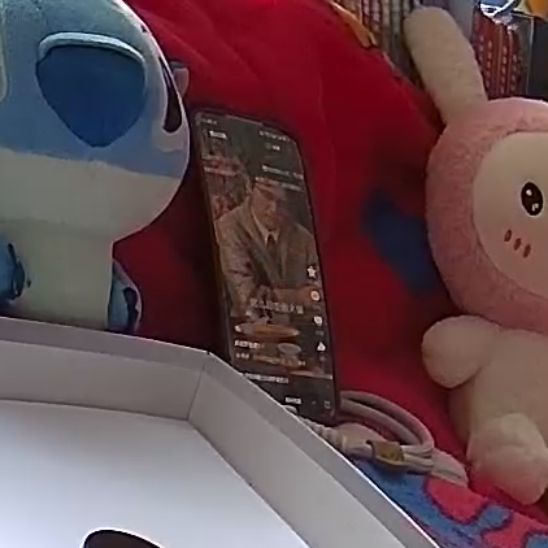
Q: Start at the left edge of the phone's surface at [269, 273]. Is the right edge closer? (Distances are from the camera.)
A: no
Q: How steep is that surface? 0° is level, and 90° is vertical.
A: 59°
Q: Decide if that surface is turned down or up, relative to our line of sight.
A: up
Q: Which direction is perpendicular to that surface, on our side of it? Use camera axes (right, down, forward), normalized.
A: [0.59, -0.25, -0.77]
